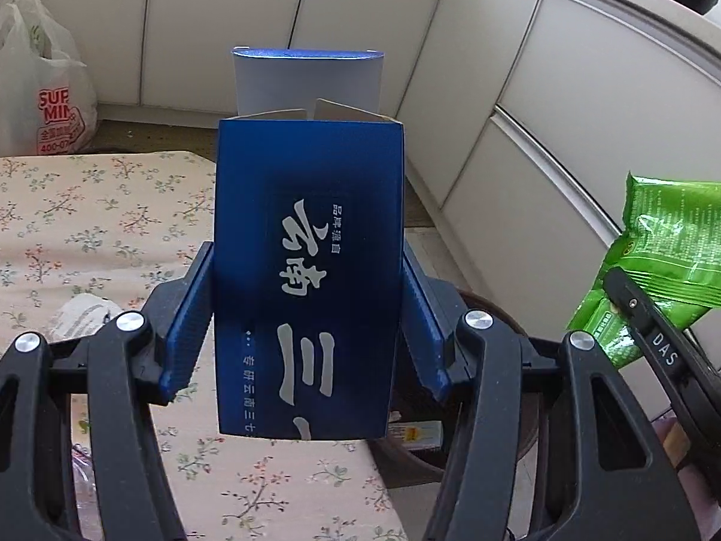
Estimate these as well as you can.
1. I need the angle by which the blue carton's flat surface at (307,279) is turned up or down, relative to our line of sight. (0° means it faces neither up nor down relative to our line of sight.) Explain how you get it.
Normal (right, down, forward): (0.12, 0.19, -0.97)
Result: Down by 12°
